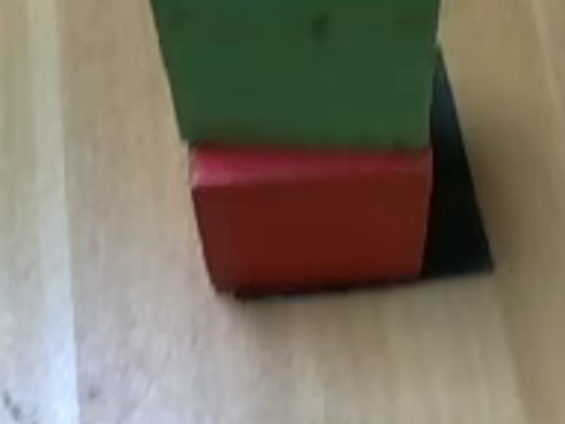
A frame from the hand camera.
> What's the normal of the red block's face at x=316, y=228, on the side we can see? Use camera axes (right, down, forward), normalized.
[0.05, 0.84, -0.55]
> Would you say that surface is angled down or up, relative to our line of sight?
Down.
